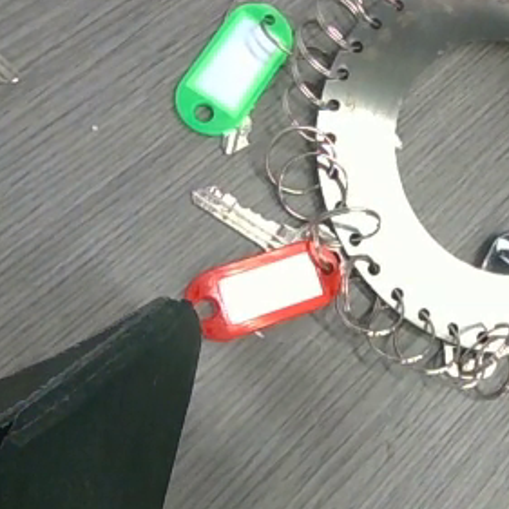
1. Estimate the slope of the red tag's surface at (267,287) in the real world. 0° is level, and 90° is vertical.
1°
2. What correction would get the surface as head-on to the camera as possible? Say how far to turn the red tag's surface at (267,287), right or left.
turn it 12° left
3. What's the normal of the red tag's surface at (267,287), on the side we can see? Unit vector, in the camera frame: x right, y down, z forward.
(0.19, -0.12, -0.97)
